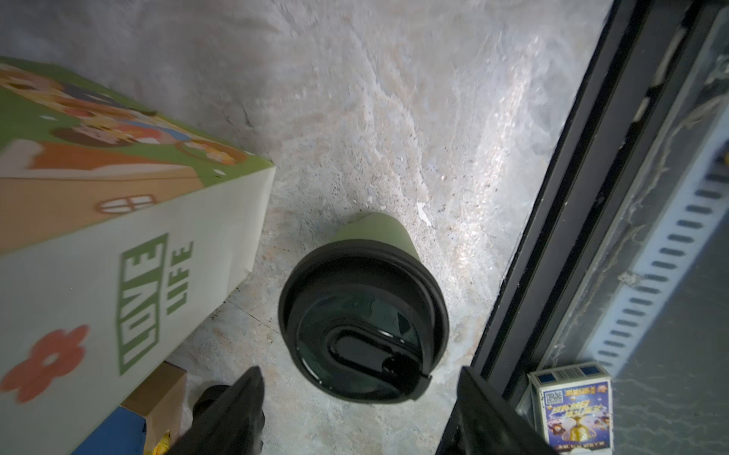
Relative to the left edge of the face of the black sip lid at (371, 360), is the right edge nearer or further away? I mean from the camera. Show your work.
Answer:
Normal (right, down, forward): x=-0.16, y=0.31, z=-0.94
Result: Nearer
